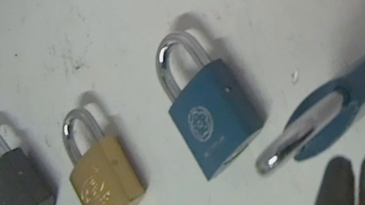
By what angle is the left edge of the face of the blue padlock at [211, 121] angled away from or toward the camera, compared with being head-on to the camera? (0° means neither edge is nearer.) Away by 43°.
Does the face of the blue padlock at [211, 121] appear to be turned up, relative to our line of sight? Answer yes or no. No.
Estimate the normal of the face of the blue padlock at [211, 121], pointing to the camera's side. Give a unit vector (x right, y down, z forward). [-0.69, 0.27, -0.67]
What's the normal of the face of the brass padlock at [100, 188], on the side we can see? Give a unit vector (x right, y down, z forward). [-0.65, 0.24, -0.73]
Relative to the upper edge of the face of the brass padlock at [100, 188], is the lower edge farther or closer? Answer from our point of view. Farther.
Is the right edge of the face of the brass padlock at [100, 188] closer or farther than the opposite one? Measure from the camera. Closer.
